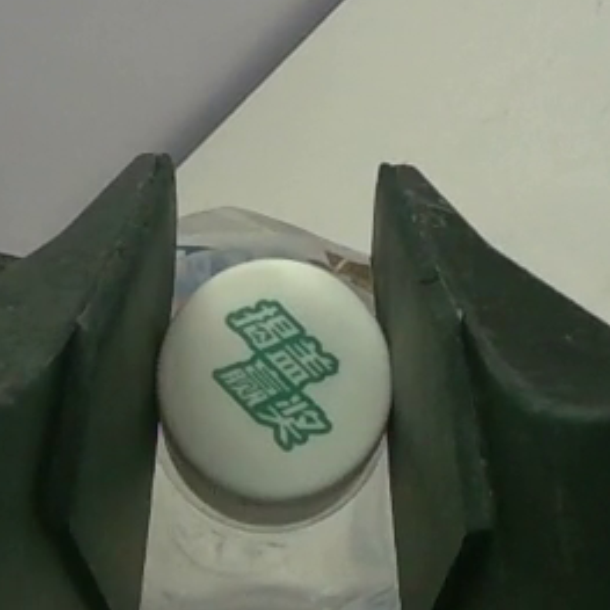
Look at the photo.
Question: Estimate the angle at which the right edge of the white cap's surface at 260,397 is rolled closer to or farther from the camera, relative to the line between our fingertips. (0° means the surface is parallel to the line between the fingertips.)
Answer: 2° closer.

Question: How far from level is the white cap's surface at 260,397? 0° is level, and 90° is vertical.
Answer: 19°.

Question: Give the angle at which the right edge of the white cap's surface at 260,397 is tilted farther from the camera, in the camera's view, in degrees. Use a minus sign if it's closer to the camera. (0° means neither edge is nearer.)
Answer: -4

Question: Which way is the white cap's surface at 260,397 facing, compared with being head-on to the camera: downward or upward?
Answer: Up.

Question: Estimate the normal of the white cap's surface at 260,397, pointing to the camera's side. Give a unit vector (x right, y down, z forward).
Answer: (-0.02, -0.37, -0.93)

